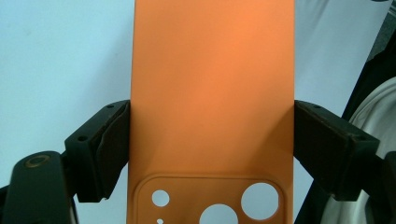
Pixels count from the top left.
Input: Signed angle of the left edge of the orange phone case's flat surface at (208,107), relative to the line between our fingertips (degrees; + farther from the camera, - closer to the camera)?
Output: -1
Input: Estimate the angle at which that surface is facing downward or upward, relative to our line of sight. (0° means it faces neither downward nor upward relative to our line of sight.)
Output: up by 3 degrees
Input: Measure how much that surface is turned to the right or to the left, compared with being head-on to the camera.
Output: right by 4 degrees
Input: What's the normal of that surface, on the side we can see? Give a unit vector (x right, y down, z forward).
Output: (0.01, -0.03, -1.00)
